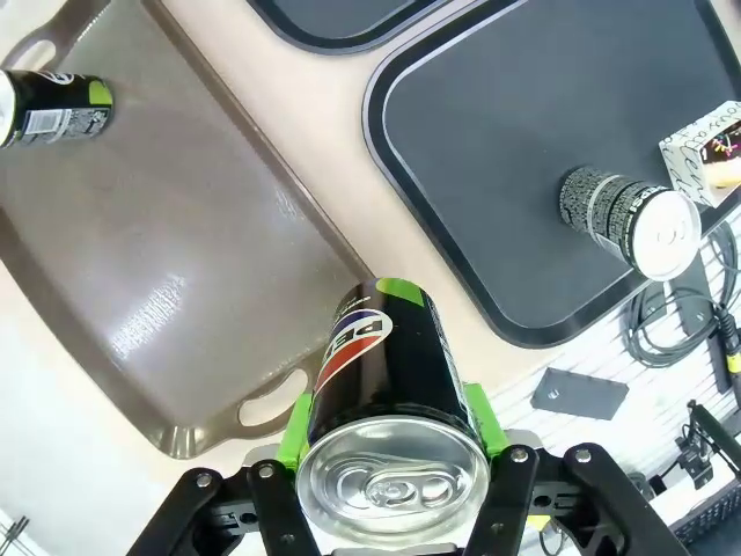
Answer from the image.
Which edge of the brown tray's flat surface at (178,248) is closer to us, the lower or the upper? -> the upper edge
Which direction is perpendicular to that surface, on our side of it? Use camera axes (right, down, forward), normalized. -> (-0.02, 0.35, -0.94)
